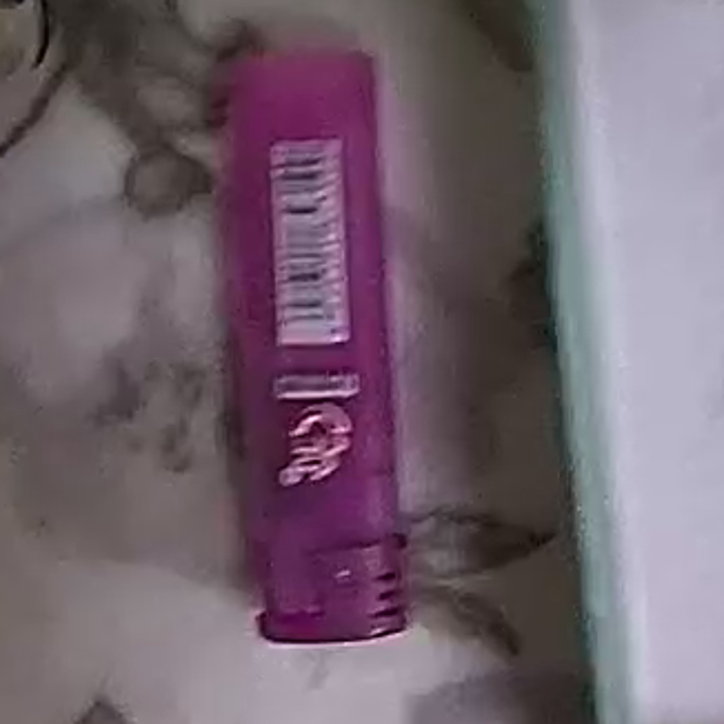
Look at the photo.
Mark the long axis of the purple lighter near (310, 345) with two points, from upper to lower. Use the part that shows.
(301, 43) and (322, 644)
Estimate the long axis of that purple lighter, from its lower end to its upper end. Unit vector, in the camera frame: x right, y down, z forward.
(-0.04, -1.00, -0.08)
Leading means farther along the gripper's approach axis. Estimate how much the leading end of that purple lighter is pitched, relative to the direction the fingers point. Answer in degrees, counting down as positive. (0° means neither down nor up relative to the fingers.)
-56
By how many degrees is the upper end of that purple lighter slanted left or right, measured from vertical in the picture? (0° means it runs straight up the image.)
left by 2 deg
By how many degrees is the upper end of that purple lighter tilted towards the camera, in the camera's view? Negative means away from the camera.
4
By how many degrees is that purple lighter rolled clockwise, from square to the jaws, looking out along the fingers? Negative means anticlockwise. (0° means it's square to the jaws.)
-3
